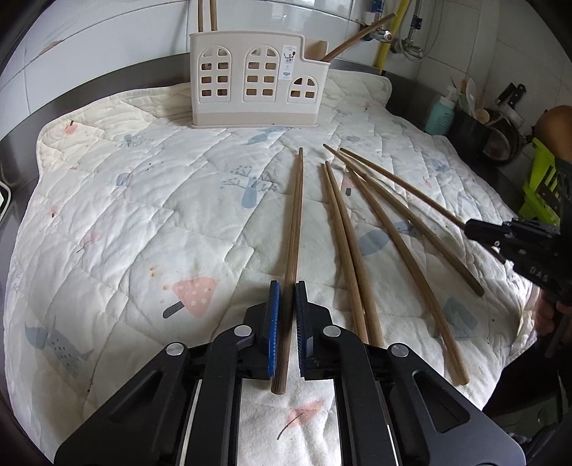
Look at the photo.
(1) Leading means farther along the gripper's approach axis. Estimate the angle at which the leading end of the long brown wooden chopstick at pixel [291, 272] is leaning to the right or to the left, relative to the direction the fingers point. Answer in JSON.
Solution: {"direction": "right", "degrees": 6}
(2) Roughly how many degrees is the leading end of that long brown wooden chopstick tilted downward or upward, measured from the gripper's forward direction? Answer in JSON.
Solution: {"direction": "up", "degrees": 33}
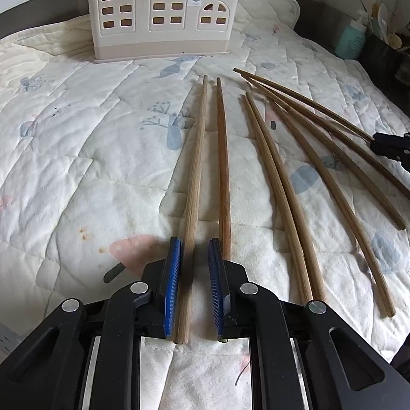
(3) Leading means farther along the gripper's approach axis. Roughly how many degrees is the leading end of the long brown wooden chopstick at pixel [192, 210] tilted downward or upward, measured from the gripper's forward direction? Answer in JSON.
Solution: {"direction": "up", "degrees": 41}
